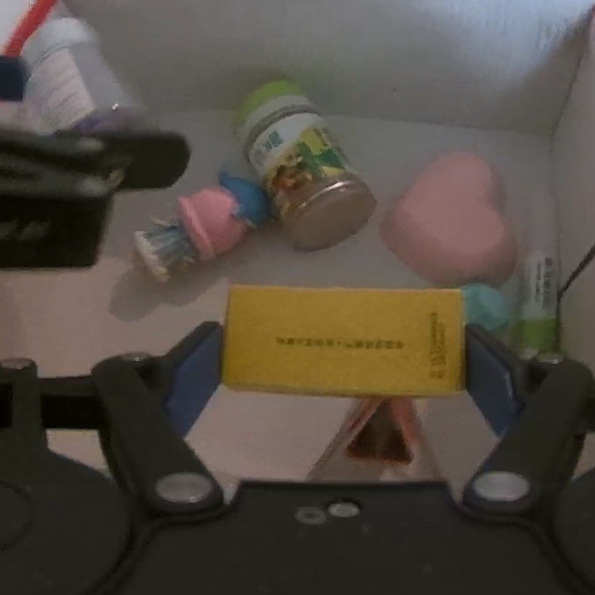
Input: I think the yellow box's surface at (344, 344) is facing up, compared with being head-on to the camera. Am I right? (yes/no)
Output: Yes
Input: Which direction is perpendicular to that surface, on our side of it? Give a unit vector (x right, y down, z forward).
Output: (-0.12, -0.23, -0.97)
